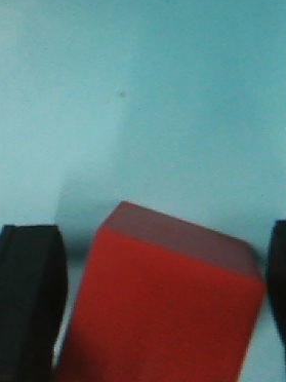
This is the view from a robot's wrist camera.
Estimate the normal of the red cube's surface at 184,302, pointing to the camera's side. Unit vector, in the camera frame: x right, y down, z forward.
(-0.11, 0.11, -0.99)
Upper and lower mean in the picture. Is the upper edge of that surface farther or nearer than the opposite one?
Nearer
